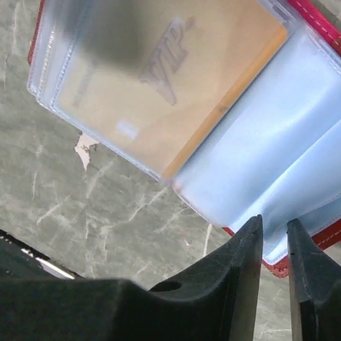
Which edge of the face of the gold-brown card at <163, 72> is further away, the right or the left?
The left edge

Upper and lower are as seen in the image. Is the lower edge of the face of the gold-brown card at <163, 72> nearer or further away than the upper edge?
Further away

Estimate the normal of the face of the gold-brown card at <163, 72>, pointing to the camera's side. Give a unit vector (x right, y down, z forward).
[-0.39, 0.58, -0.72]

